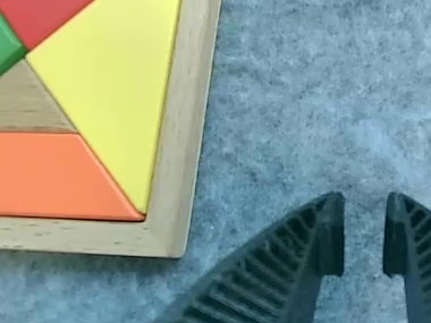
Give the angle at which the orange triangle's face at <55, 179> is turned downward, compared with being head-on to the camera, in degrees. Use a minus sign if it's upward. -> -12
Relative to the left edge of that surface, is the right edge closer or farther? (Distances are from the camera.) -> Closer.
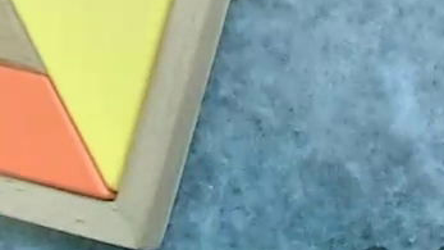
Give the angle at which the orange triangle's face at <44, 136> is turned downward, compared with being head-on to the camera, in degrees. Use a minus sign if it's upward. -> -10
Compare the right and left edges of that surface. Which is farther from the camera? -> Left.
